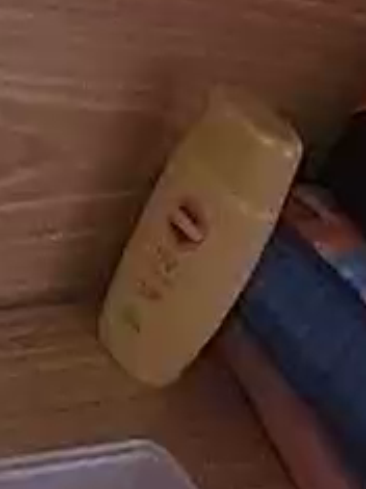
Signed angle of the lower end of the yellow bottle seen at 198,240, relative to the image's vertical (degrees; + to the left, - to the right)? 25
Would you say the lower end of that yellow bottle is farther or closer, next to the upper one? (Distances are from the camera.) farther
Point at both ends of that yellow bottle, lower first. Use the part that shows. 131,375 and 259,102
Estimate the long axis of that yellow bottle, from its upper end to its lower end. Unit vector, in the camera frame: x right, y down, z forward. (-0.42, 0.82, 0.40)
